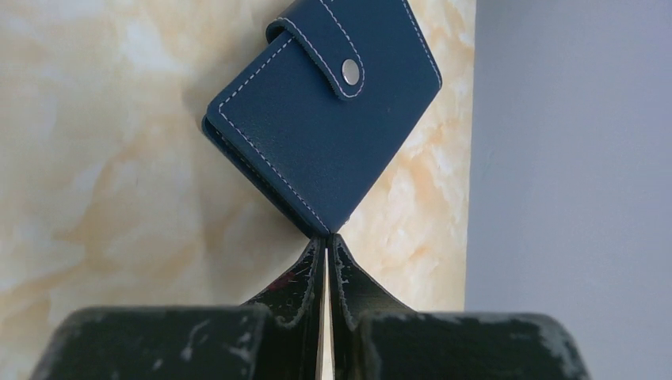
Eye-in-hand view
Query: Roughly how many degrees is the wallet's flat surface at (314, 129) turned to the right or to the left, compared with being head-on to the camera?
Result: to the right by 32°
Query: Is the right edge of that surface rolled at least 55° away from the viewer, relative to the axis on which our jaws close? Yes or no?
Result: no
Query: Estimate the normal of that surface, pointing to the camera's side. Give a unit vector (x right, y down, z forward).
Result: x=0.58, y=0.10, z=-0.81
